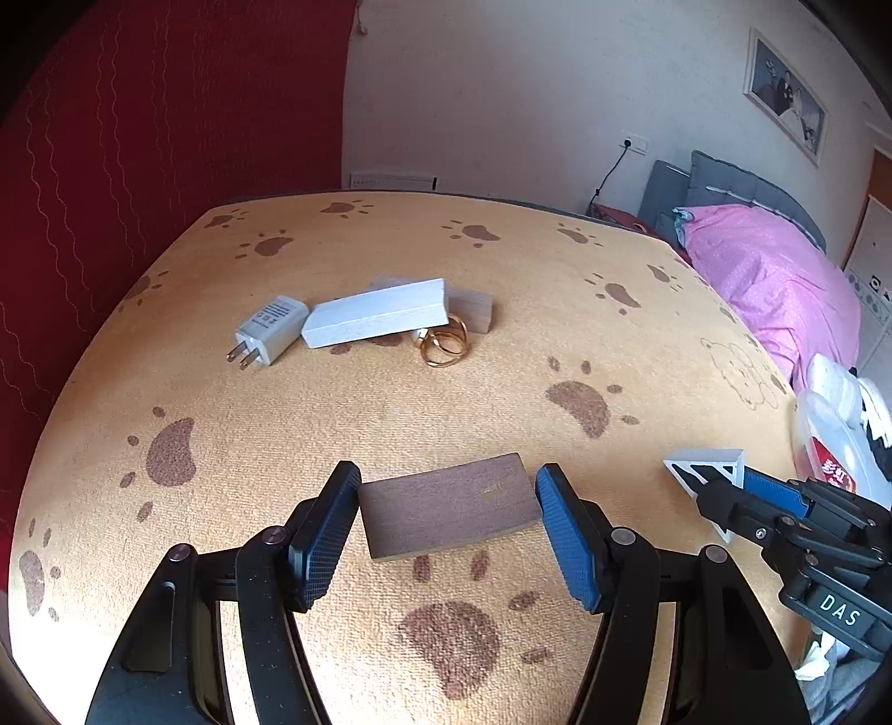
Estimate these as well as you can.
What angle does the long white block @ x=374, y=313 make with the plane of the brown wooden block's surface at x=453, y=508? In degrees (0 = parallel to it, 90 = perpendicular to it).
16 deg.
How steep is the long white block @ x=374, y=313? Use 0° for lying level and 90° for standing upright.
19 deg.
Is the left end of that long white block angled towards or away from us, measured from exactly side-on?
Away.
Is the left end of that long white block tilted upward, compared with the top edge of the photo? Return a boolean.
False
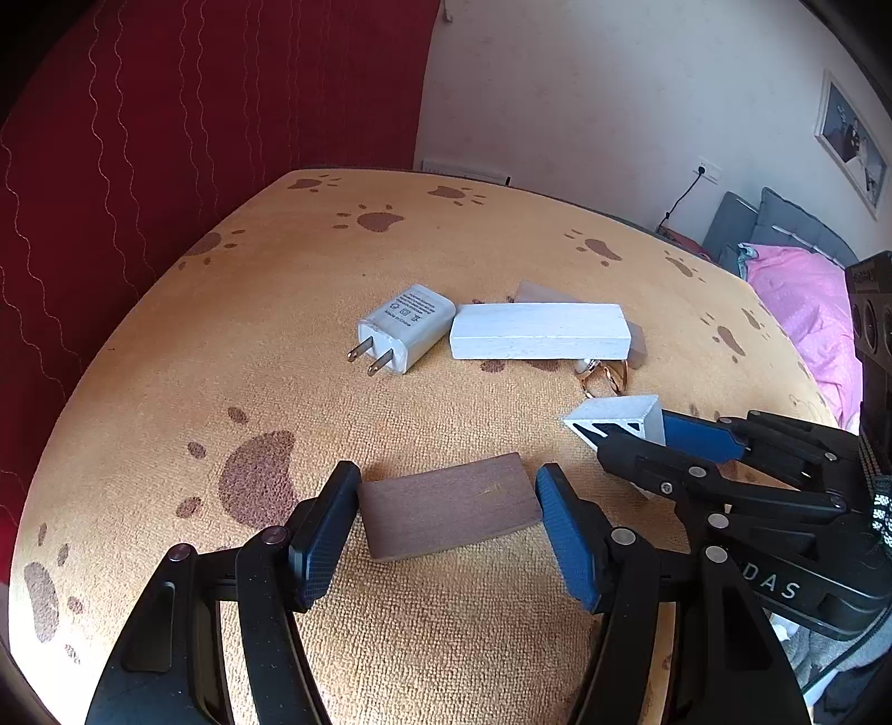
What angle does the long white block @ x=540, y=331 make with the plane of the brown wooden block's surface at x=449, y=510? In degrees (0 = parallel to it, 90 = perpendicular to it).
17 deg.
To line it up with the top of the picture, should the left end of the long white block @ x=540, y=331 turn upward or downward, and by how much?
Turn it 2 deg up.
